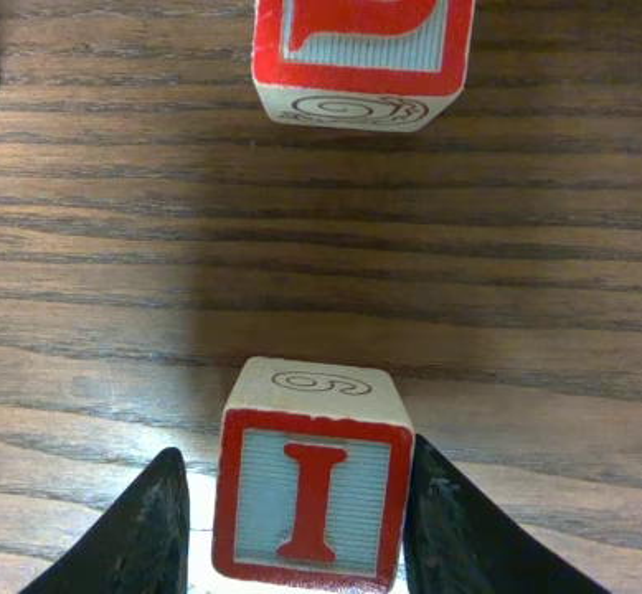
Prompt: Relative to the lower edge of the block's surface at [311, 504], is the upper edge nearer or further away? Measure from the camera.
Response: nearer

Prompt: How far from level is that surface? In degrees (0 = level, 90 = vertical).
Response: 2°

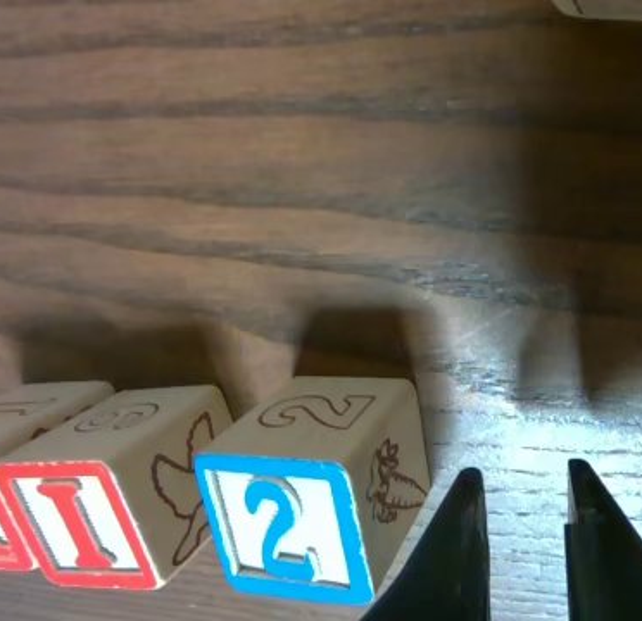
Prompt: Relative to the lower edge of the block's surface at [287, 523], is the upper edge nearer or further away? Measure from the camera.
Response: nearer

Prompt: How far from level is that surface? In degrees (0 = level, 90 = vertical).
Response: 1°

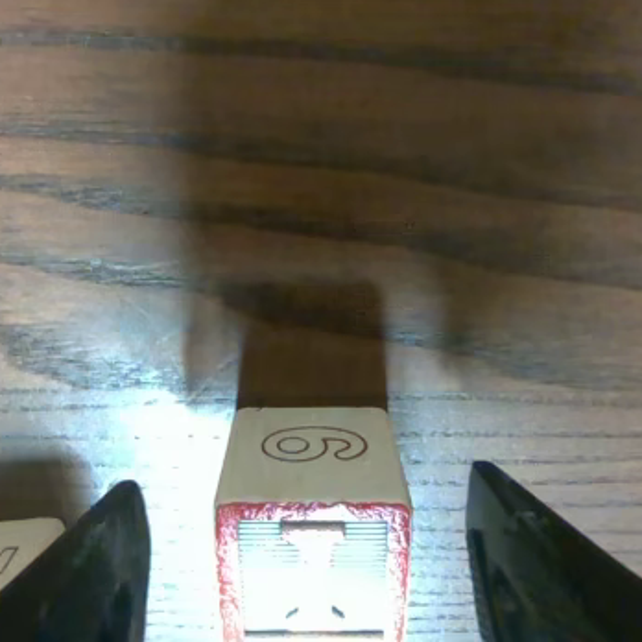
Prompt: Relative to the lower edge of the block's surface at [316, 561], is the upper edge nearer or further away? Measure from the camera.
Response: nearer

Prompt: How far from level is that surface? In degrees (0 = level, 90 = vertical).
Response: 1°

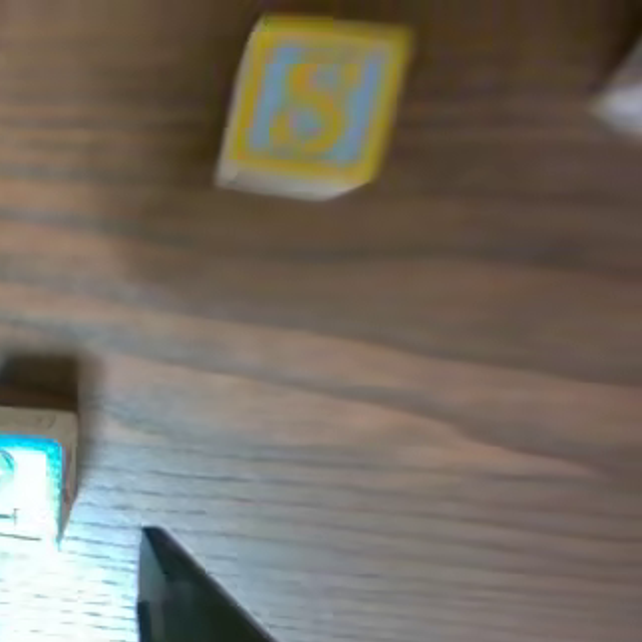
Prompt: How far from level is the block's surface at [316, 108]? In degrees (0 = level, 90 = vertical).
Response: 2°

